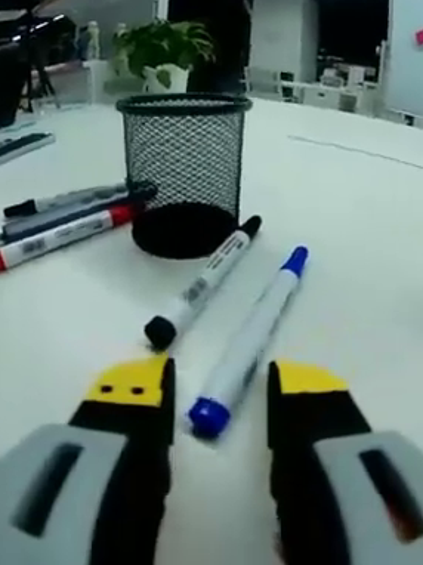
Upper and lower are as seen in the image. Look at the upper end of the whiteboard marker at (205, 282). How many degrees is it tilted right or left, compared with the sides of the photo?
Right by 39°.
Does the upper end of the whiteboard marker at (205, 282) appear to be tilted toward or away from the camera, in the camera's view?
Away.
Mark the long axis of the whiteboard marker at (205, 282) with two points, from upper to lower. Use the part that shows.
(257, 216) and (153, 347)
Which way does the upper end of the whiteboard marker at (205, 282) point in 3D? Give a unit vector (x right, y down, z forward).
[0.45, -0.58, 0.68]
